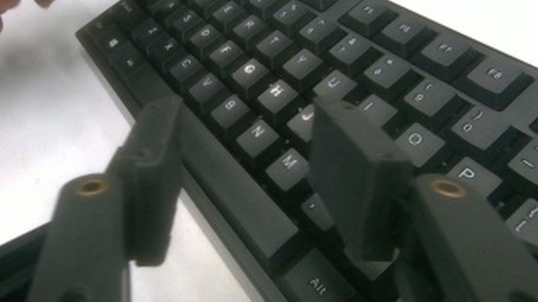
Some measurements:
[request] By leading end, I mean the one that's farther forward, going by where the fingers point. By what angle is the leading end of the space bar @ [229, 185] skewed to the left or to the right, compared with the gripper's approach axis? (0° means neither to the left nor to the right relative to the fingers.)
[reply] Left by 33°
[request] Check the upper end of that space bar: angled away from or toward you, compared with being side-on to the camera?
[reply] Away
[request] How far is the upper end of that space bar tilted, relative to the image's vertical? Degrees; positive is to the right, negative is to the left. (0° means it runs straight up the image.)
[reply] -37
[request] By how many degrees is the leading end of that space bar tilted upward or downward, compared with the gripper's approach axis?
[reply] Up by 24°
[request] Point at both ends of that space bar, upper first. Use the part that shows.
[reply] [177, 117] and [286, 260]
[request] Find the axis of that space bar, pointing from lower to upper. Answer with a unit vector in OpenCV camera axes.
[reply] [-0.60, -0.64, 0.48]
